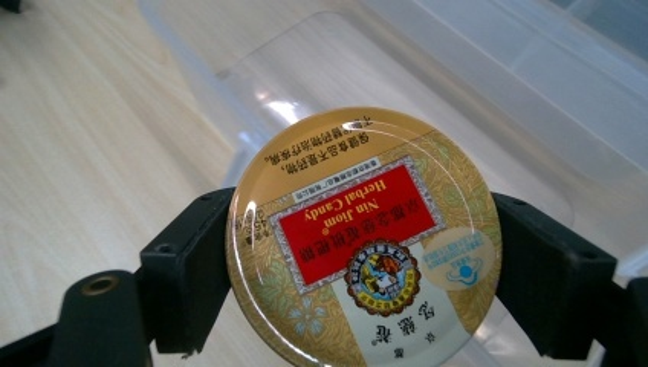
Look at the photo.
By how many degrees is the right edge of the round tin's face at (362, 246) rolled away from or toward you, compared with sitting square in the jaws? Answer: 0°.
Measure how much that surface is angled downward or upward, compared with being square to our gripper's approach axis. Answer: Up by 31°.
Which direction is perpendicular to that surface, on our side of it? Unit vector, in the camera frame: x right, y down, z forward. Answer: x=0.02, y=-0.22, z=-0.98
